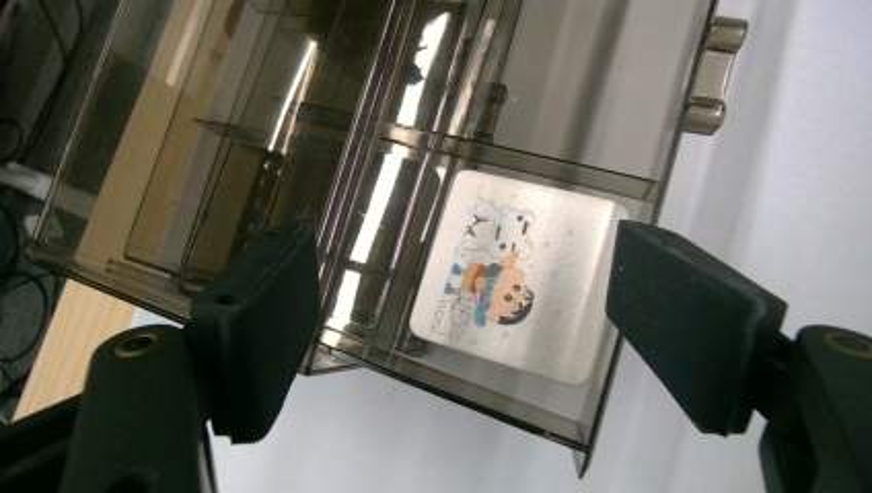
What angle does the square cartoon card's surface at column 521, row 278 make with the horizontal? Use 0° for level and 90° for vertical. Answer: 3°.
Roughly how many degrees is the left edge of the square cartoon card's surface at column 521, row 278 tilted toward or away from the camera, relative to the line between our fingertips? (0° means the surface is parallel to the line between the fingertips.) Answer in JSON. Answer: {"direction": "away", "degrees": 15}
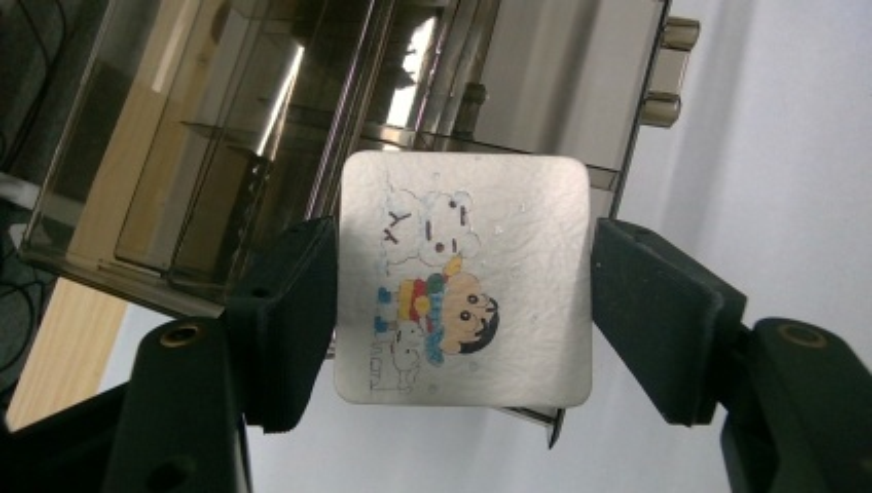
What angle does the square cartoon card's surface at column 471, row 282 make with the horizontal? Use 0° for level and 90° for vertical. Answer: 16°.
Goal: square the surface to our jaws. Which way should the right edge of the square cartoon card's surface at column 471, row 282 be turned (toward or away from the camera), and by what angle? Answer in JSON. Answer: {"turn": "away", "degrees": 1}
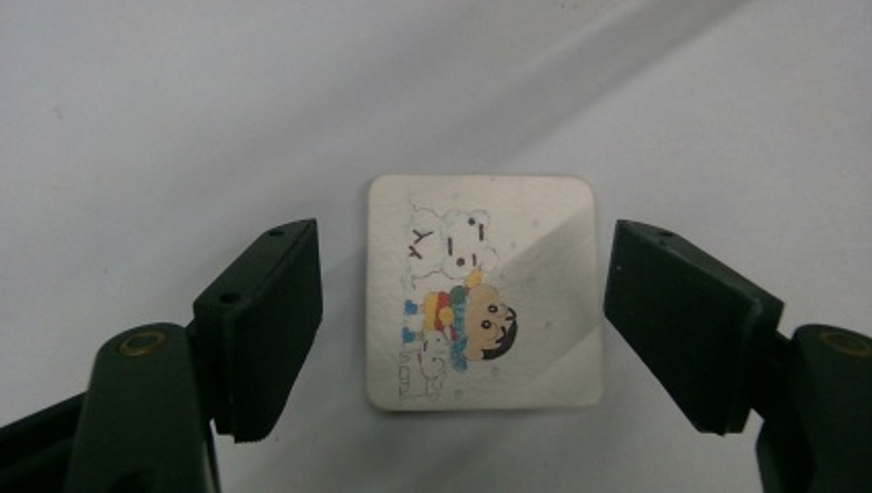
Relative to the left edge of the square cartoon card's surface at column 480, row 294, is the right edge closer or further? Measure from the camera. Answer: Further.
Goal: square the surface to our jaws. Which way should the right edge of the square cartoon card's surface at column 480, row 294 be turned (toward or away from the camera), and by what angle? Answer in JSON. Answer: {"turn": "toward", "degrees": 4}
